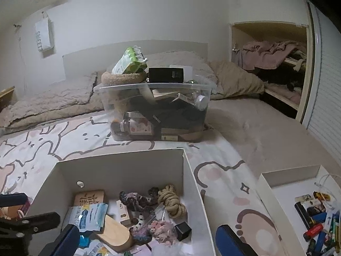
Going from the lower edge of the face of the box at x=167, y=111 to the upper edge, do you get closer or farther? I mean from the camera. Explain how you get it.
Normal (right, down, forward): [0.00, 0.44, -0.90]
Result: Closer

